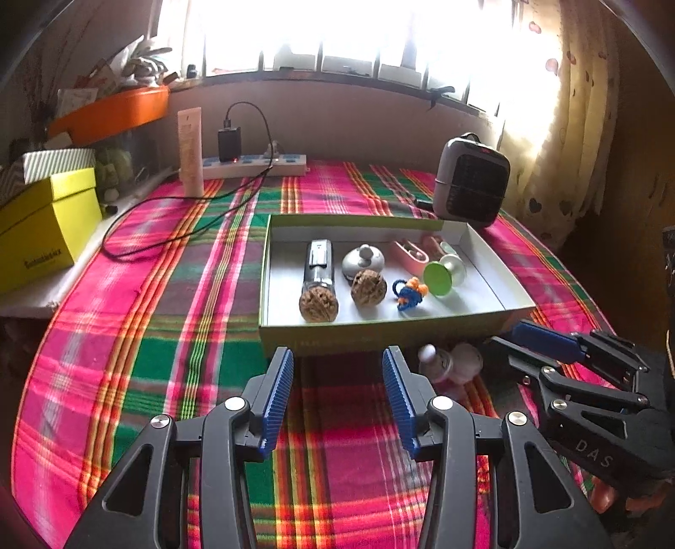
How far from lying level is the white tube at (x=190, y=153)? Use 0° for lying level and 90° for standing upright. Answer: 84 degrees
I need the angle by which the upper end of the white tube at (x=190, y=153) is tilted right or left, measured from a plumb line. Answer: 3 degrees right
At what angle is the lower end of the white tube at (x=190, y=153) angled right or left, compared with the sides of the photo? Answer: 2 degrees right
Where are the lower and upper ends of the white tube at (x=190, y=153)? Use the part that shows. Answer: (x=194, y=198) and (x=190, y=108)
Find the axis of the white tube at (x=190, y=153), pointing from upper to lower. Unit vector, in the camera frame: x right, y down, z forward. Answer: (-0.11, 0.82, 0.56)
